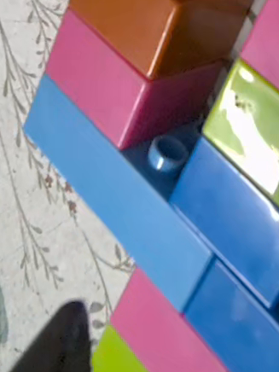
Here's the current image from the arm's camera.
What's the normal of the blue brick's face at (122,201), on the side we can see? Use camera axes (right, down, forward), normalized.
x=-0.66, y=0.27, z=-0.70

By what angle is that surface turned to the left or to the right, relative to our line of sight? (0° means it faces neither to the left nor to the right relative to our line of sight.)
45 degrees left

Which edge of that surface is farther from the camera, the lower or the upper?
Lower

